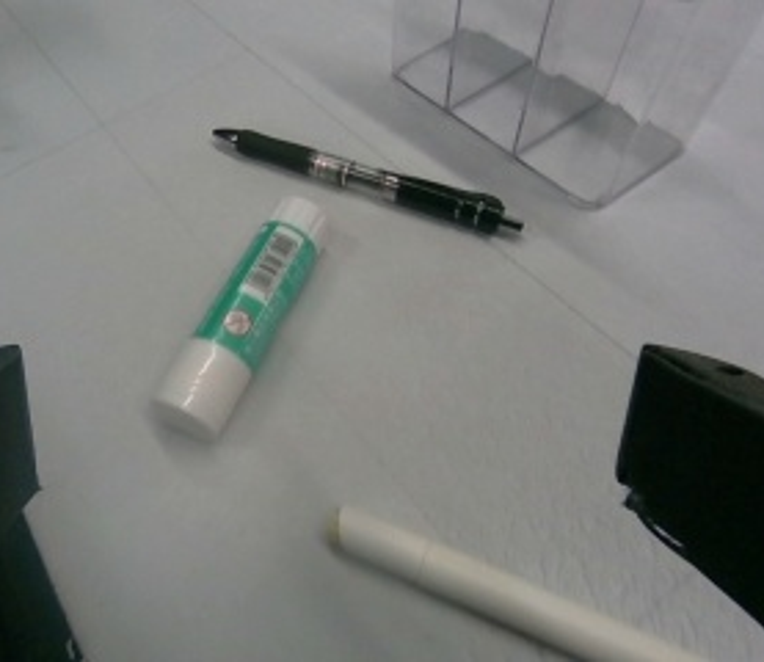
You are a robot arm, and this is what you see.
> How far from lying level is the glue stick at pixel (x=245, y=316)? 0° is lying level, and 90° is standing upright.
0°
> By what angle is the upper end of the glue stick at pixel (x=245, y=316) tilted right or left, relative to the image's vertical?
31° right
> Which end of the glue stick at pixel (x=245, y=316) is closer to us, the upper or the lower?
The lower end
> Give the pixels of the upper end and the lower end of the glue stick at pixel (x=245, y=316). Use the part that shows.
(x=313, y=204) and (x=176, y=429)
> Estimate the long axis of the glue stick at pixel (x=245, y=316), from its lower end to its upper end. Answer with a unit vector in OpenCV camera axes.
(0.37, -0.78, 0.50)
